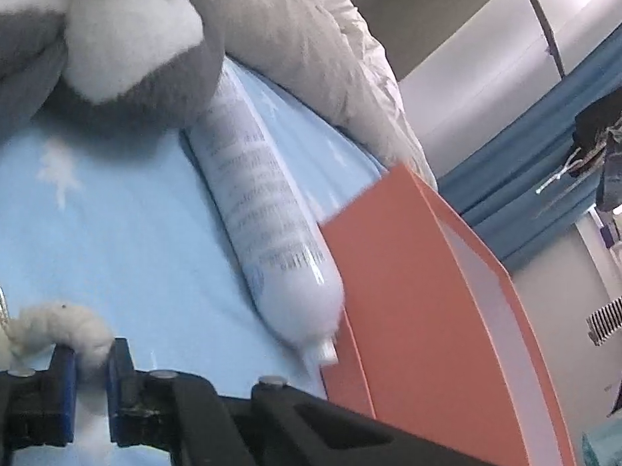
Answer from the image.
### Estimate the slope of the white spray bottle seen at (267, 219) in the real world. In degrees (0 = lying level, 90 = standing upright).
3 degrees

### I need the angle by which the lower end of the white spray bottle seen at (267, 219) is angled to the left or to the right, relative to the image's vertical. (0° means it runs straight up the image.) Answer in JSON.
{"direction": "right", "degrees": 24}

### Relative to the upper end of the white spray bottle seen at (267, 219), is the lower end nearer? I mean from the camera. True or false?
true

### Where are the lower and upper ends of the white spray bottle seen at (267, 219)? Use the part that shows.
(325, 366) and (198, 75)

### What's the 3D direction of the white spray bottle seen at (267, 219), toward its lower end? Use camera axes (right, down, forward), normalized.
x=0.41, y=0.87, z=-0.28

